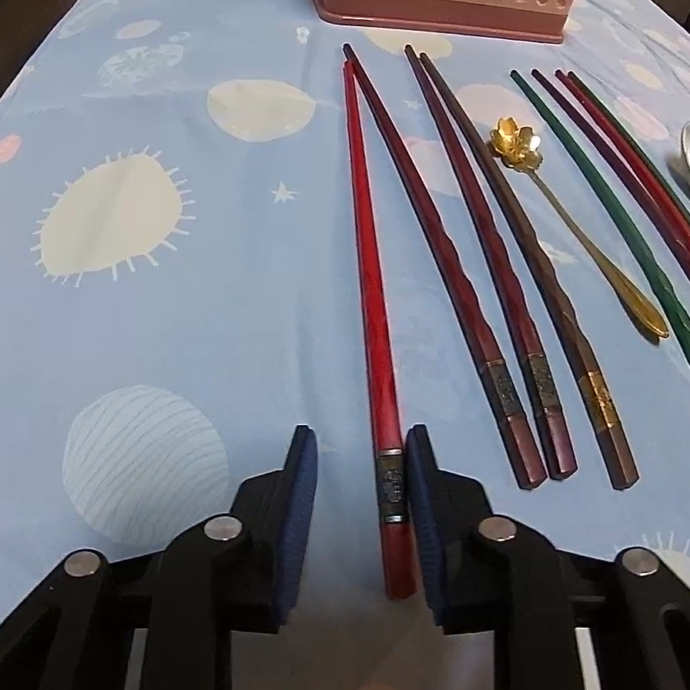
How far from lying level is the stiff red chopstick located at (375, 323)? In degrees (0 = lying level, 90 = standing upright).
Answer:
0 degrees.
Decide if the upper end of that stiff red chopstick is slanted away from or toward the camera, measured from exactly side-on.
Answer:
Away from the camera.
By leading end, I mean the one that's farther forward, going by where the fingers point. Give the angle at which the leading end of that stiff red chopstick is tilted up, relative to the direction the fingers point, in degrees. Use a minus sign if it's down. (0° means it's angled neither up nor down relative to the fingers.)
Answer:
44
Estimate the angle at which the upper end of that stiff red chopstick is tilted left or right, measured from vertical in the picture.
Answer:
Left by 6 degrees.
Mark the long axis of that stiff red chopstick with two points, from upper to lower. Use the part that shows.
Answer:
(345, 46) and (402, 599)
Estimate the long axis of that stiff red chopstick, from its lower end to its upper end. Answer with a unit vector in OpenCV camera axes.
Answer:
(-0.06, -0.89, 0.46)
